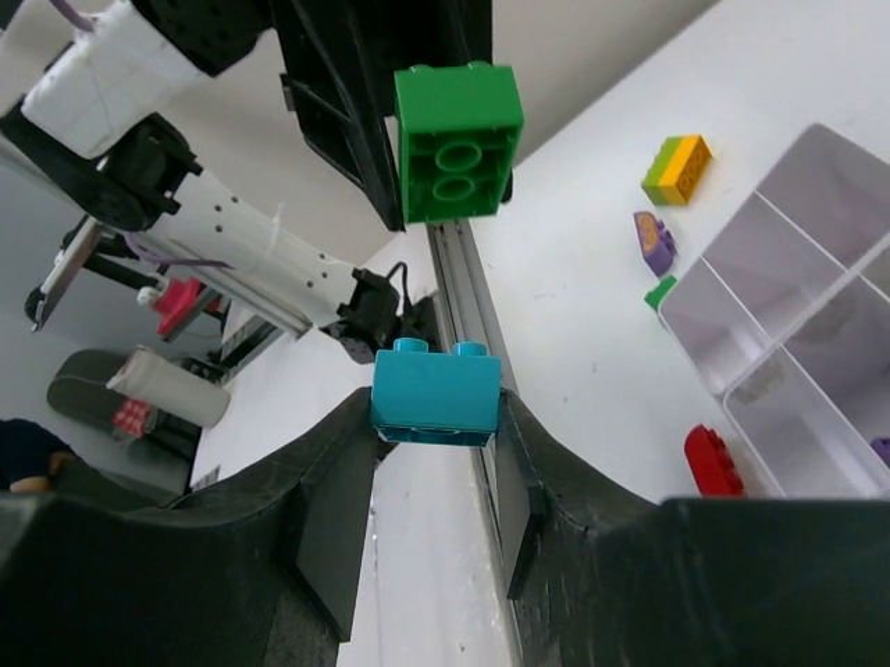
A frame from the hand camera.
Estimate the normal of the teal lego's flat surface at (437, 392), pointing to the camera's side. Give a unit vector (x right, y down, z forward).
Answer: (-0.01, -0.23, -0.97)
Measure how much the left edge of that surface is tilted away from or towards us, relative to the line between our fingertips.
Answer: Towards us by 1°
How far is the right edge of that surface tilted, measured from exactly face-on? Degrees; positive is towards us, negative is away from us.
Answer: 1
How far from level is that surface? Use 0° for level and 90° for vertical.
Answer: 47°
